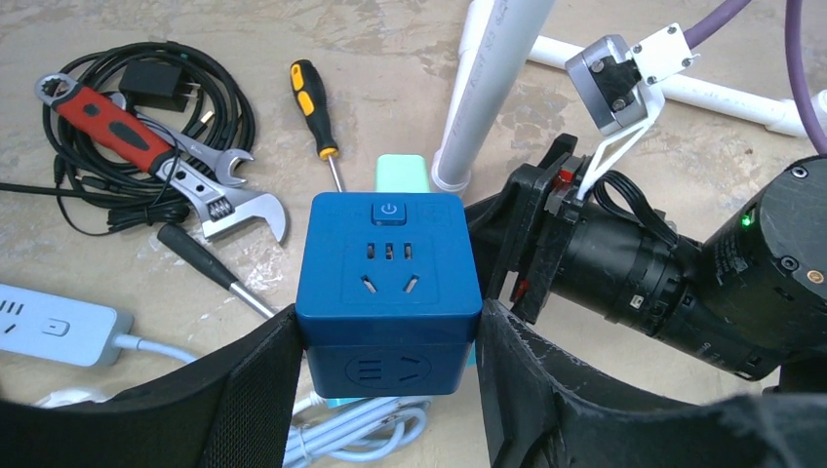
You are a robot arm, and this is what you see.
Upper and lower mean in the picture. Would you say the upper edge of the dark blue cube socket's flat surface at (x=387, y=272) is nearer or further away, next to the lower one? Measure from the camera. further away
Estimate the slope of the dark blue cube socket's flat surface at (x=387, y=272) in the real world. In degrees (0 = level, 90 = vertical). 23°
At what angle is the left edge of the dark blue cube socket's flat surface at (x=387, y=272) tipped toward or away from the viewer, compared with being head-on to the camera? 1° toward
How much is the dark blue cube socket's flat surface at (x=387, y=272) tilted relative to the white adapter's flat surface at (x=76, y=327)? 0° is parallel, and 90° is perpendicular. 22°
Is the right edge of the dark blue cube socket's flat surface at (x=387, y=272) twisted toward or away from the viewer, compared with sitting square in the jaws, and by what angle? 4° away
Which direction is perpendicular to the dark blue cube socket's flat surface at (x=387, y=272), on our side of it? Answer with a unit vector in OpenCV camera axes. x=0.06, y=-0.66, z=-0.74
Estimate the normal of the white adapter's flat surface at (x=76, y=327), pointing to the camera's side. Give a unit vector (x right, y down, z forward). x=0.10, y=-0.33, z=-0.94
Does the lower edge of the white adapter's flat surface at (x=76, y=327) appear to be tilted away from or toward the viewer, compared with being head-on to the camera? toward
